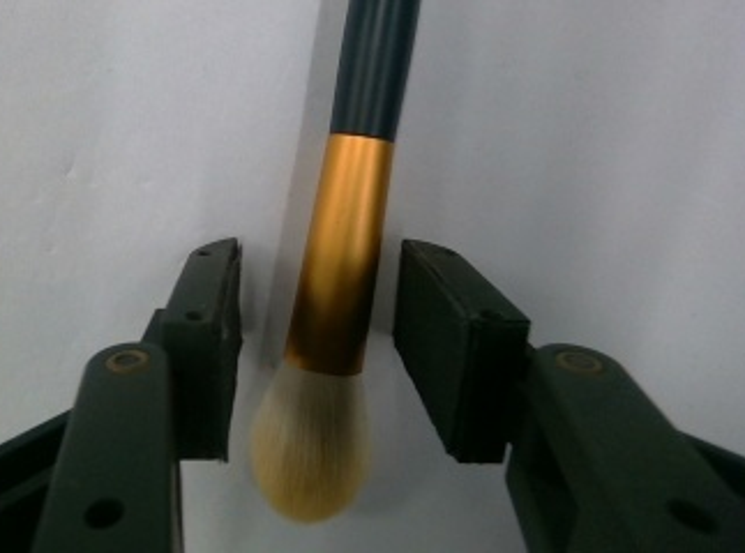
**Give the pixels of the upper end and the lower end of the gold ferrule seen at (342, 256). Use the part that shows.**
(368, 137) and (317, 372)

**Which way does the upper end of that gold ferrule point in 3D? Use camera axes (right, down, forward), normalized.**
x=0.22, y=-0.97, z=-0.11

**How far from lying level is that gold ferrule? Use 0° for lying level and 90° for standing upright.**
4 degrees

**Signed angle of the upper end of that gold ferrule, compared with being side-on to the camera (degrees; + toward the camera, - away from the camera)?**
5

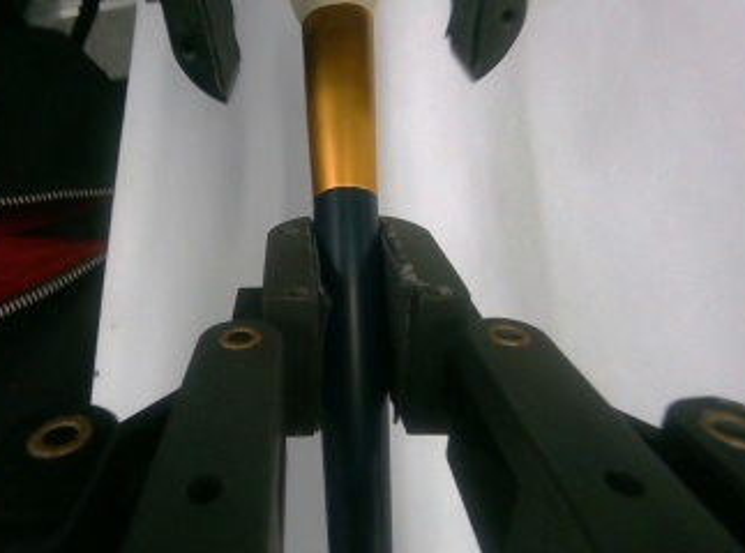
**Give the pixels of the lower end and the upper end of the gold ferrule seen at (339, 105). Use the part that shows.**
(346, 194) and (332, 5)

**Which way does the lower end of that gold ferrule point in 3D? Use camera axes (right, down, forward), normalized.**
x=0.08, y=0.97, z=-0.25

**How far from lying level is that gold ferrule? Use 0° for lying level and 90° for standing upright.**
4 degrees

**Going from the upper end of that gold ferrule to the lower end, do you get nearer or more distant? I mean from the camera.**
Nearer

